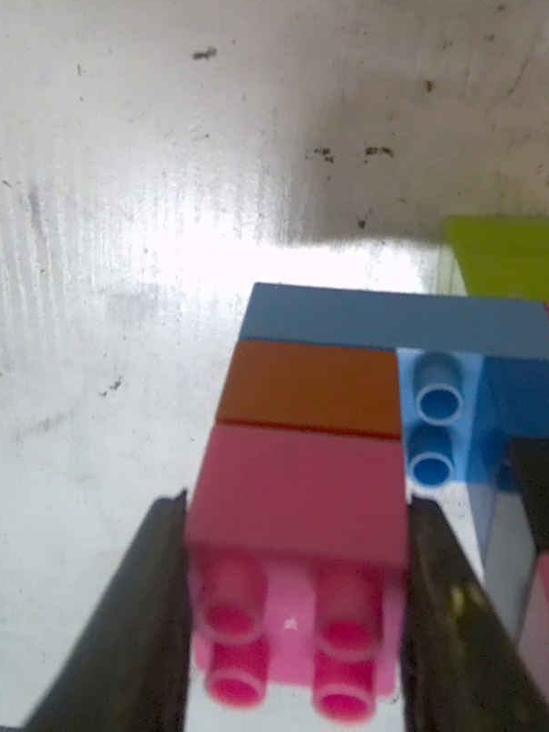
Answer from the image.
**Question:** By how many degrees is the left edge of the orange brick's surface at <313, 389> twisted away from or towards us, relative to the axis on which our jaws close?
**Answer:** Away by 2 deg.

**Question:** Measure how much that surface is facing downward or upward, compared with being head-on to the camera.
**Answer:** Up by 47 deg.

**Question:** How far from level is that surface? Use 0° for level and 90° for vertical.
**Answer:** 88 deg.

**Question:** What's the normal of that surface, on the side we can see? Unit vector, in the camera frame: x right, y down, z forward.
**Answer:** [-0.06, -0.76, -0.65]

